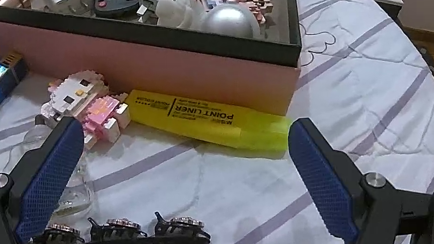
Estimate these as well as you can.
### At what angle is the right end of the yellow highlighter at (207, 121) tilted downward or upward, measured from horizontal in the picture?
Downward by 12 degrees.

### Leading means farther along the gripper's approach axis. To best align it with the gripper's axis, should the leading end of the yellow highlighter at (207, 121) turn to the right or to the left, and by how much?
Turn it to the right by 70 degrees.

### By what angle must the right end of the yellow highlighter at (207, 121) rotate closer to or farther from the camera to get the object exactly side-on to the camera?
Turn it farther from the camera by 11 degrees.

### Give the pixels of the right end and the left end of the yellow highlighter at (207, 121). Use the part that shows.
(289, 137) and (125, 102)

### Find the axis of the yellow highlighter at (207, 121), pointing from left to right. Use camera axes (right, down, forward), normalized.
x=0.97, y=0.21, z=-0.15

